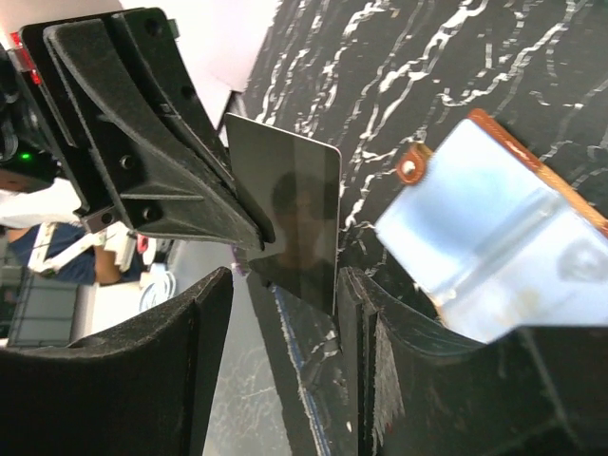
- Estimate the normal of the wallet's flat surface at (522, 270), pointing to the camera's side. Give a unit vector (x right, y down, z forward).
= x=-0.85, y=-0.16, z=-0.50
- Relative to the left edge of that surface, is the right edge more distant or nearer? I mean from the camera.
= Nearer
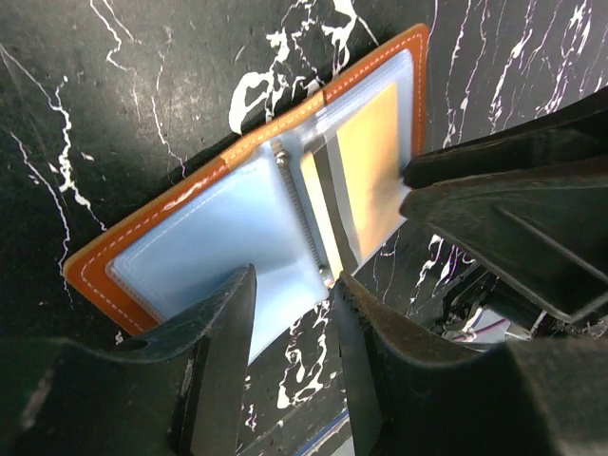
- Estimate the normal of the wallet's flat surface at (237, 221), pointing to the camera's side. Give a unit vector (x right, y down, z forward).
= x=0.61, y=0.42, z=-0.67
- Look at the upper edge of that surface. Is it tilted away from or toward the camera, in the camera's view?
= Toward
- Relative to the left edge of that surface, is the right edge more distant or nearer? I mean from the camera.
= More distant
